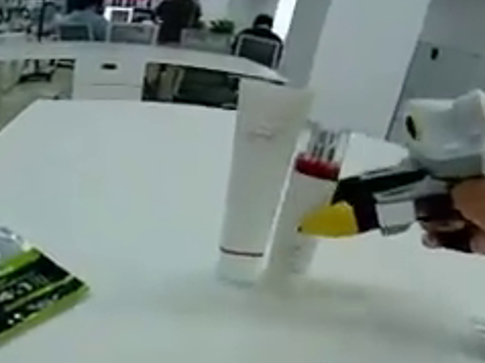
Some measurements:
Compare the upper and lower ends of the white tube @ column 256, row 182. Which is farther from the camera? the lower end
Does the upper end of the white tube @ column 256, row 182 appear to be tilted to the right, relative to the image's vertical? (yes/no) yes
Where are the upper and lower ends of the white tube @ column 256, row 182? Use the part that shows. column 280, row 84 and column 234, row 282
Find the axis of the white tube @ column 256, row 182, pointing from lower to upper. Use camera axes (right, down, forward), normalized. (0.20, -0.93, -0.30)
